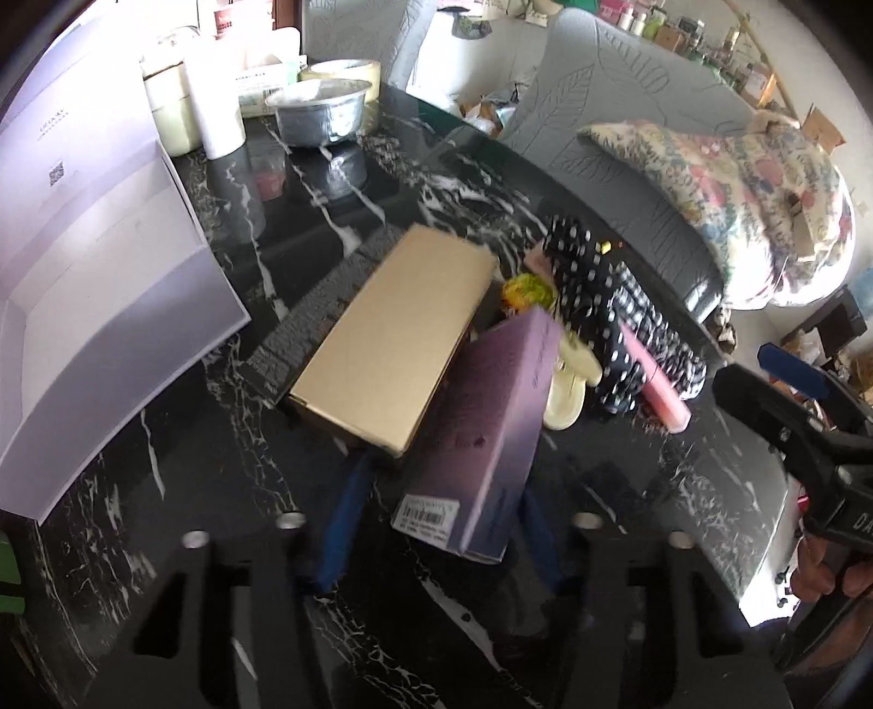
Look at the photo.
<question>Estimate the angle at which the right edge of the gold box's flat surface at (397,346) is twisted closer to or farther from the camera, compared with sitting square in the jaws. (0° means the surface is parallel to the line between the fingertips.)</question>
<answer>Farther from the camera by 6 deg.</answer>
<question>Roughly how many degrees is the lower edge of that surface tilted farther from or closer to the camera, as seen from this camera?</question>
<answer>Closer to the camera by 29 deg.</answer>
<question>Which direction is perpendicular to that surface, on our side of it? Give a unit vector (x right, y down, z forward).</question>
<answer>(0.13, -0.47, -0.88)</answer>
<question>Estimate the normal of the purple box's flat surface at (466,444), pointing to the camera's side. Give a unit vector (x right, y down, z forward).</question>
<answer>(-0.79, -0.50, -0.37)</answer>
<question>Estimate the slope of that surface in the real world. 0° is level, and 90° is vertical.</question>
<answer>63 deg.</answer>
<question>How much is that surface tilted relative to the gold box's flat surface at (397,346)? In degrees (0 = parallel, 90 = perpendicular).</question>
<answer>63 deg.</answer>
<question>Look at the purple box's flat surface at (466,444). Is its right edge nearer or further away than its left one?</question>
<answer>Nearer.</answer>
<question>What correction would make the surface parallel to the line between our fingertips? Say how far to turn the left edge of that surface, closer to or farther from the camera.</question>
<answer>Turn it closer to the camera by 53 deg.</answer>
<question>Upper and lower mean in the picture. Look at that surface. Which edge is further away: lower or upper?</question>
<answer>The upper edge.</answer>
